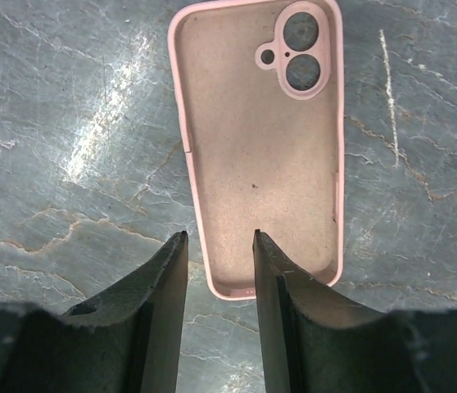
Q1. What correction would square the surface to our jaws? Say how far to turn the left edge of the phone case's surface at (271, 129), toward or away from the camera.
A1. turn it away from the camera by 2°

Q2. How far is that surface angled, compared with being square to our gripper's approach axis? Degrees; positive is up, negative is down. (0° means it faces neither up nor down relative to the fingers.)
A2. 29

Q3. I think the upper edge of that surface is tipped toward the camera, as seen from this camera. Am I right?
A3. yes

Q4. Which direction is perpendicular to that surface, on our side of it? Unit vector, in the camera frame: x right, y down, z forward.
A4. (0.05, 0.37, -0.93)

